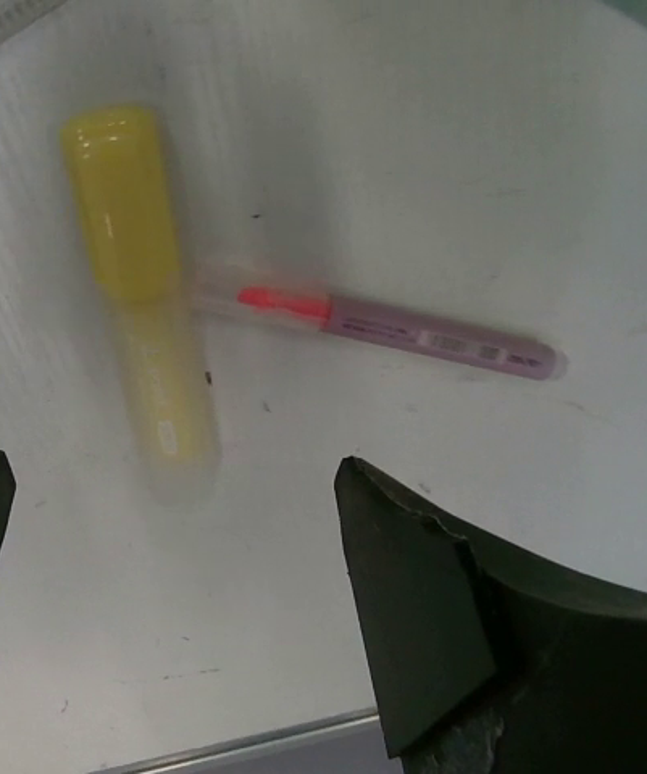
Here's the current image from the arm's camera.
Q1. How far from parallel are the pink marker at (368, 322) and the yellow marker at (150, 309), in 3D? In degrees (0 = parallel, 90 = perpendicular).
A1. 68 degrees

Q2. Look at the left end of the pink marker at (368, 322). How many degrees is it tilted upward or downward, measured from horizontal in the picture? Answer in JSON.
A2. {"direction": "up", "degrees": 12}

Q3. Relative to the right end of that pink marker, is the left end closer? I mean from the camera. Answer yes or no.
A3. yes

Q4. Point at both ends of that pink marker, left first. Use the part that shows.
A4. (195, 285) and (561, 365)

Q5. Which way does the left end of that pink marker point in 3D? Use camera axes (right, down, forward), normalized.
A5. [-0.92, -0.18, -0.35]

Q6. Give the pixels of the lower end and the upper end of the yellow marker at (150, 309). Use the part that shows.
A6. (189, 495) and (107, 108)

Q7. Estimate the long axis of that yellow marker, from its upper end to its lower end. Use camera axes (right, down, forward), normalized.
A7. [0.02, 0.80, 0.61]

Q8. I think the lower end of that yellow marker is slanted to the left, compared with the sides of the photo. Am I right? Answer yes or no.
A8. no

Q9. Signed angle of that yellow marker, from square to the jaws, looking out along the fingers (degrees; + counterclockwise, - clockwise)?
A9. 9

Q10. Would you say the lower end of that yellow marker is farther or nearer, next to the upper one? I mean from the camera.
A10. farther

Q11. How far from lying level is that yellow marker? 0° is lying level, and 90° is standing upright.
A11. 6 degrees

